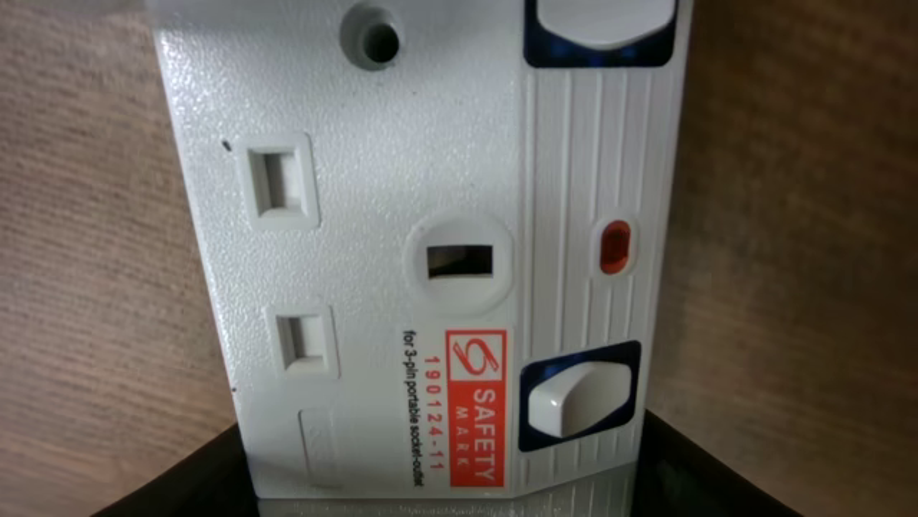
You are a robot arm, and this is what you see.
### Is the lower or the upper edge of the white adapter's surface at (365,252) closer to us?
upper

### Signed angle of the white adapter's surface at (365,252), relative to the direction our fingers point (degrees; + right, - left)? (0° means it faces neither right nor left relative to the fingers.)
1

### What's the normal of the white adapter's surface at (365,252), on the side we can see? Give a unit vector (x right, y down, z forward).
x=0.02, y=0.34, z=-0.94

